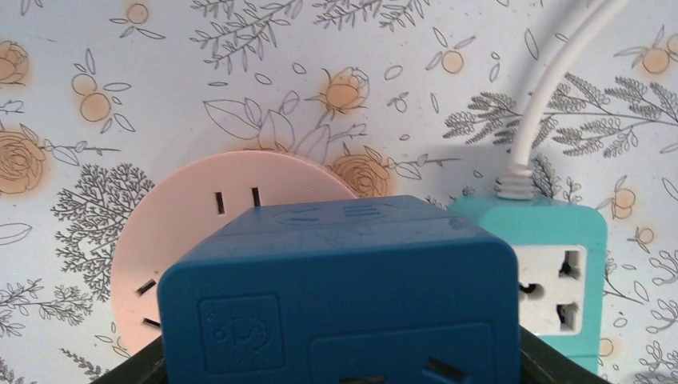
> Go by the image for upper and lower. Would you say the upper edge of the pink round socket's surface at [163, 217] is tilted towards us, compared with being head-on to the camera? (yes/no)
Yes
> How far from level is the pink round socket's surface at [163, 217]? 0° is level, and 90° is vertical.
4°
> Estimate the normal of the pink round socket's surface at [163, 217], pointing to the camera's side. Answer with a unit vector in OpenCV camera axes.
[-0.05, 0.08, -1.00]
